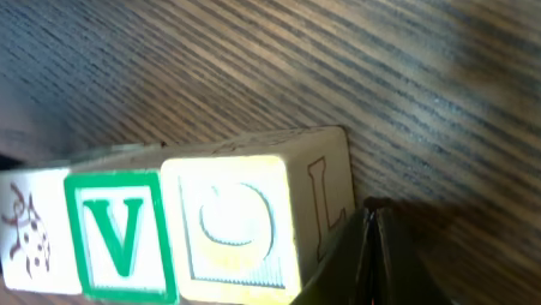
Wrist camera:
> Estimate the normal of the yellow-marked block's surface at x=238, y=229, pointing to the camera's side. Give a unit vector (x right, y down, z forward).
x=-0.48, y=0.24, z=-0.84
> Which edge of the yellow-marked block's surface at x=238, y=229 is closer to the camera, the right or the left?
the right edge
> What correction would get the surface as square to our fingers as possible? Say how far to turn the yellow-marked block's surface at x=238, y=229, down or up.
turn it down by 19°
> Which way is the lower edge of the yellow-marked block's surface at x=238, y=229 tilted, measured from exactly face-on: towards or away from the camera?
away from the camera
